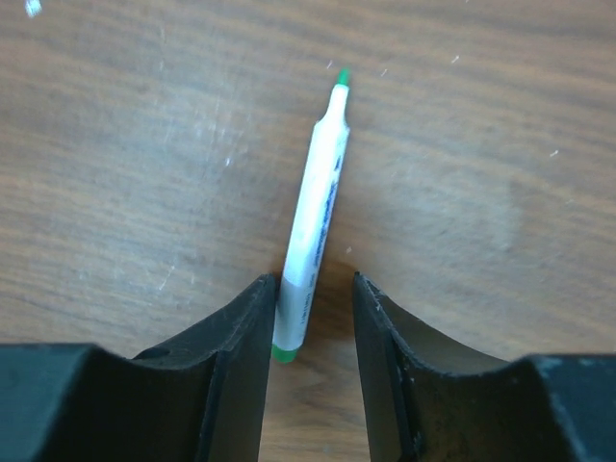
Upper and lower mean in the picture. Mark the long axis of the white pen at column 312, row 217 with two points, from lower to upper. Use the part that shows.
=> column 282, row 362 and column 343, row 68
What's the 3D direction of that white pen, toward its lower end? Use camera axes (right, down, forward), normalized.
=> [-0.20, 0.97, 0.15]
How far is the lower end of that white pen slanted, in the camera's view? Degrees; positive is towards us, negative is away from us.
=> -8
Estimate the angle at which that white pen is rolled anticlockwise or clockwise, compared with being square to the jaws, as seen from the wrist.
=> 15° clockwise.
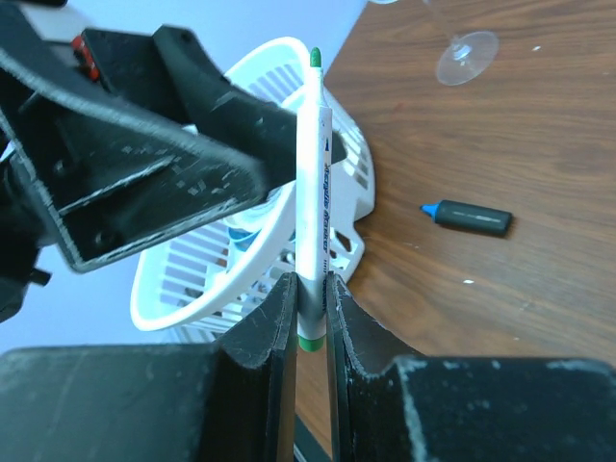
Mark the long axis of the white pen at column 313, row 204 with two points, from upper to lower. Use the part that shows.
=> column 317, row 48 and column 308, row 350
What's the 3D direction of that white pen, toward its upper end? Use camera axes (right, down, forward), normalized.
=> [0.03, -0.99, -0.12]
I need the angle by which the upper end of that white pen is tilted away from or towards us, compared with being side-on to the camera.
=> 3° towards us.
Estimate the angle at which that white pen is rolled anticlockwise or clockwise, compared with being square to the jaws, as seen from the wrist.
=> 2° clockwise.
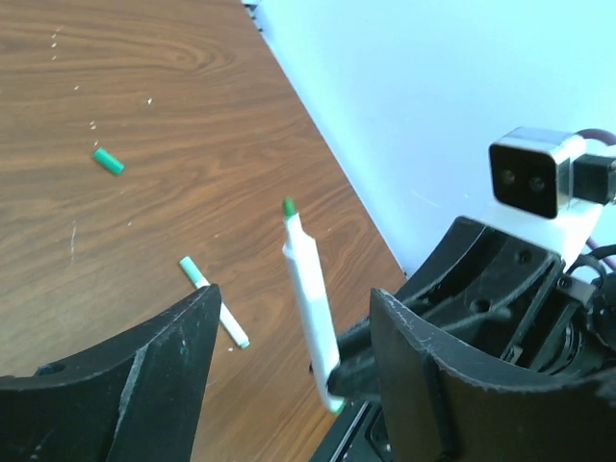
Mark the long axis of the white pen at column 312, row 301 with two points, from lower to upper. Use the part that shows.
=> column 337, row 413 and column 289, row 198
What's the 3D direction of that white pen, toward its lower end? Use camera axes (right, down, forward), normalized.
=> [0.19, 0.90, 0.40]
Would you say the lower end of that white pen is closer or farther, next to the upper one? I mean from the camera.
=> Farther.
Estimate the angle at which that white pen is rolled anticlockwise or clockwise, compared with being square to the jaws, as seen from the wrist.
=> 12° anticlockwise.
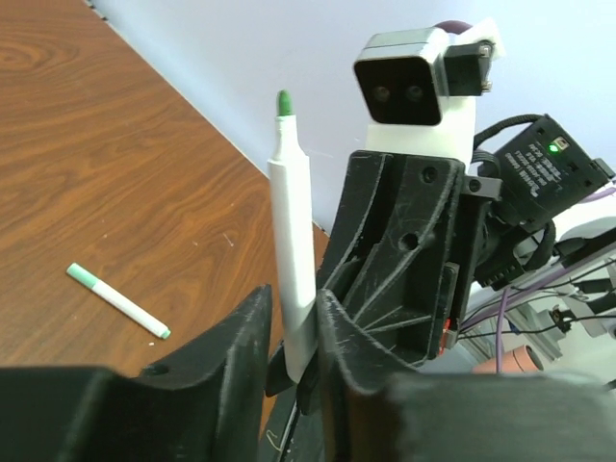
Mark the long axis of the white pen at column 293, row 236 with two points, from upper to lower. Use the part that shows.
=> column 285, row 90 and column 301, row 382
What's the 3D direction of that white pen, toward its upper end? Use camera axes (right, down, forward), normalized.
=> [-0.04, -0.94, -0.34]
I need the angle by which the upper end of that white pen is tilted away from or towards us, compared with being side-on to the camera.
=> 24° towards us.
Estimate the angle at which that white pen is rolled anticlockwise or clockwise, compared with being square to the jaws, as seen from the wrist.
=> 3° anticlockwise.
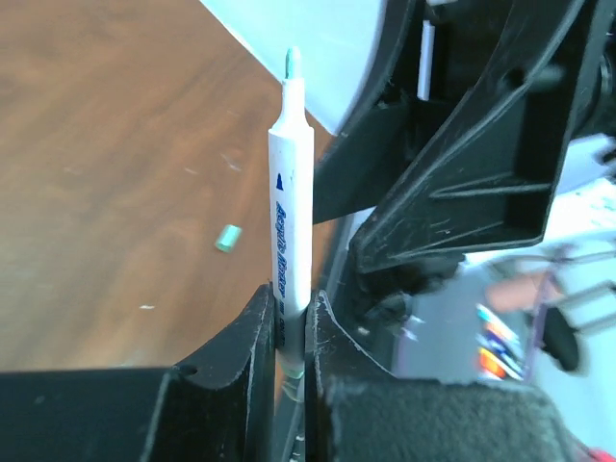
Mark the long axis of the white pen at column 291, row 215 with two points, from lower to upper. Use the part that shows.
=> column 291, row 377 and column 292, row 47
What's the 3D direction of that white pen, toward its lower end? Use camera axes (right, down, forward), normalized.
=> [-0.02, 0.90, 0.44]
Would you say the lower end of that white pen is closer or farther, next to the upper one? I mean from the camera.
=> Farther.
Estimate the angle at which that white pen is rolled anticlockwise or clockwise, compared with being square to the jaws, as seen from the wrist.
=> 1° clockwise.
